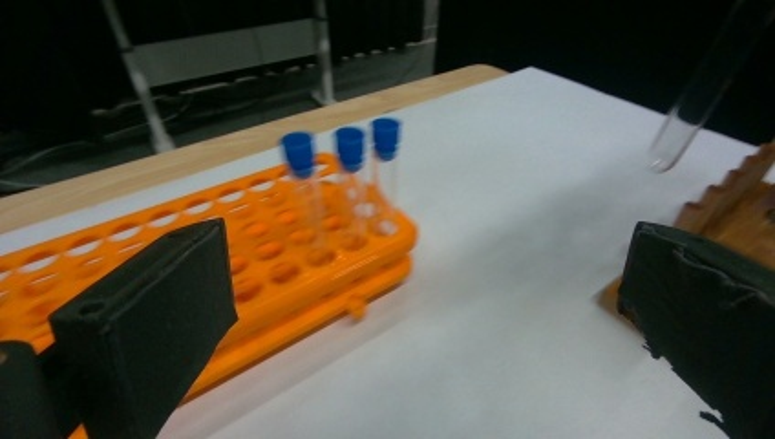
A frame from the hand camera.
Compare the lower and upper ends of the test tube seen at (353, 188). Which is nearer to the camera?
the upper end
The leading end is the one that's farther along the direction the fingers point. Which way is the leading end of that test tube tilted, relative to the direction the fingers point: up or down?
down
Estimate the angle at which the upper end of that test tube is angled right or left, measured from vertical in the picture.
left by 4°
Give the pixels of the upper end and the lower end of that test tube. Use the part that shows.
(348, 127) and (357, 249)
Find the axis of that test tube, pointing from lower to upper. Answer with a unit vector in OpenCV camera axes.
x=0.01, y=-0.70, z=-0.71
